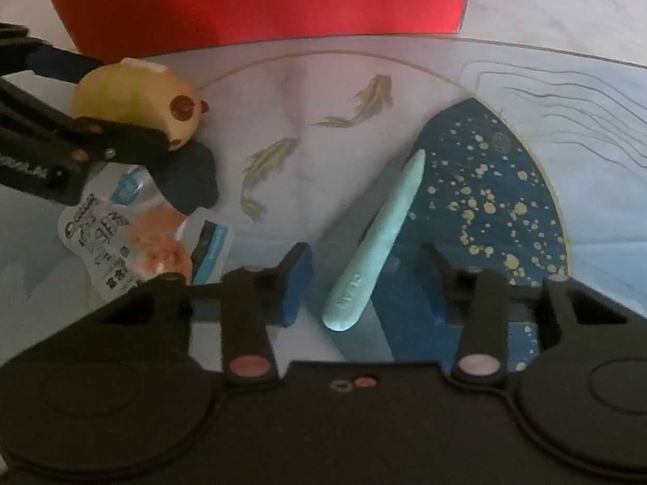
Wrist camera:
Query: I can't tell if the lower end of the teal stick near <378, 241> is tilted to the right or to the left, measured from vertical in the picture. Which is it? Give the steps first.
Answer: Ends: lower <331, 330>; upper <424, 149>
Result: left
